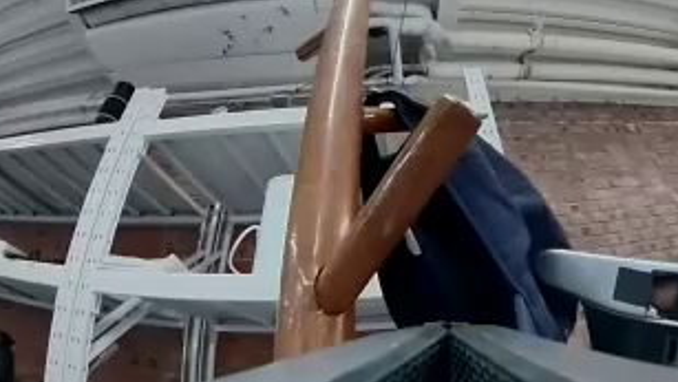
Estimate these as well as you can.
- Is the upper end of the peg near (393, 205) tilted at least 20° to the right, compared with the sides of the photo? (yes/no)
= yes
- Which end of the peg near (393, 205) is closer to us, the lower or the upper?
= upper
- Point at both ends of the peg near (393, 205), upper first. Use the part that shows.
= (467, 106) and (317, 309)
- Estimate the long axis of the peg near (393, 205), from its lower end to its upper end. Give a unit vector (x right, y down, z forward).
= x=0.50, y=-0.76, z=-0.42
